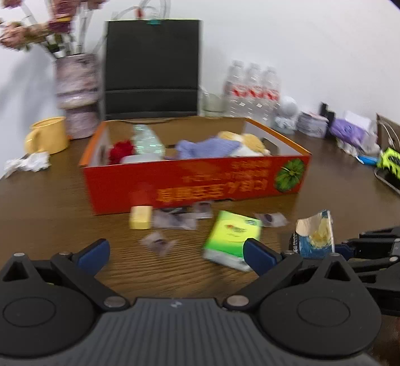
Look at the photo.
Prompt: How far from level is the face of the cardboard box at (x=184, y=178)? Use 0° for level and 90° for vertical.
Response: 87°

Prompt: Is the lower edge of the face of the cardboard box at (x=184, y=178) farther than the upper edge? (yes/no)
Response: Yes

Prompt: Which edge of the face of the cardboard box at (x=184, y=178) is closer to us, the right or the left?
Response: Left

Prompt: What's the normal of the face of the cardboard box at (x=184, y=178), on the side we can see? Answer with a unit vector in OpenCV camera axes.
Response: x=0.28, y=0.54, z=-0.80

